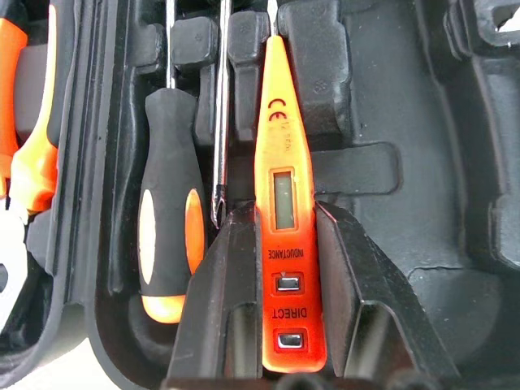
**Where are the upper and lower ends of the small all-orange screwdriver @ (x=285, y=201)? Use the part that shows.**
(x=276, y=34) and (x=293, y=372)

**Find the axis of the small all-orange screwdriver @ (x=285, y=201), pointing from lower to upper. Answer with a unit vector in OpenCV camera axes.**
[-0.03, -0.97, 0.25]

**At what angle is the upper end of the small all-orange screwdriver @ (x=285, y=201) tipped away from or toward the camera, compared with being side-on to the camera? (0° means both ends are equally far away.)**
away by 17 degrees

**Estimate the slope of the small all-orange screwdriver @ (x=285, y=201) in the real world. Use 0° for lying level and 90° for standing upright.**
7 degrees

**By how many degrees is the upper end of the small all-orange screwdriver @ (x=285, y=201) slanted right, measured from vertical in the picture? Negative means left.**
-3

